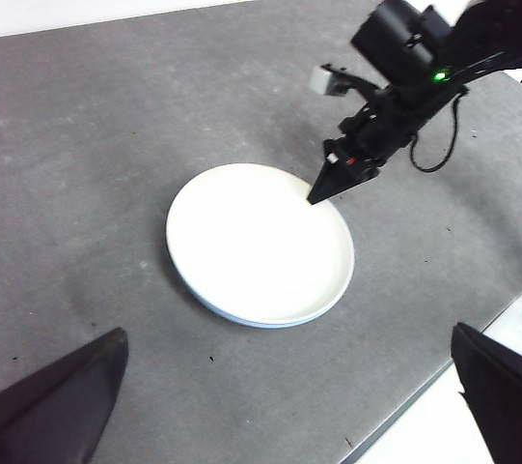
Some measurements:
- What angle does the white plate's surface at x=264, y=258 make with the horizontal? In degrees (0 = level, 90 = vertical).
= 4°
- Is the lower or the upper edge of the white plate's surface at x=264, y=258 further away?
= Upper
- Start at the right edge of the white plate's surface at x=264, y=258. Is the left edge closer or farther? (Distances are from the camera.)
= Closer
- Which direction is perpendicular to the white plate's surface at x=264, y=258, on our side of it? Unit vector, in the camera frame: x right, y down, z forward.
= x=0.19, y=-0.55, z=-0.81
